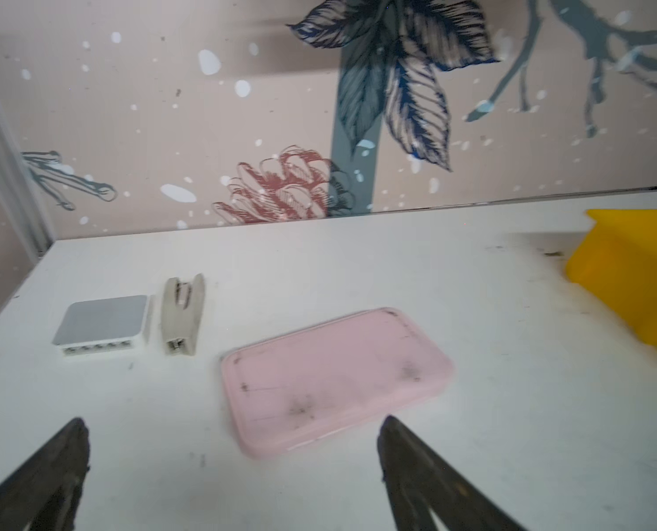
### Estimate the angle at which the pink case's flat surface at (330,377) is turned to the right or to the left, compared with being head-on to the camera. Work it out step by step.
Normal (right, down, forward): x=0.12, y=-0.80, z=-0.59
Result: 11 degrees right

